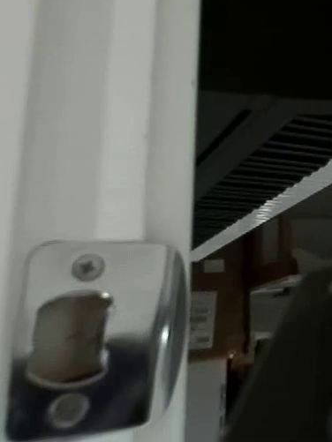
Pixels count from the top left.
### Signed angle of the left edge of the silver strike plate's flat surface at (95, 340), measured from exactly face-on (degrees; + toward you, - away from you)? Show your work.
Normal (right, down, forward): [0.20, -0.15, -0.97]
Result: 7

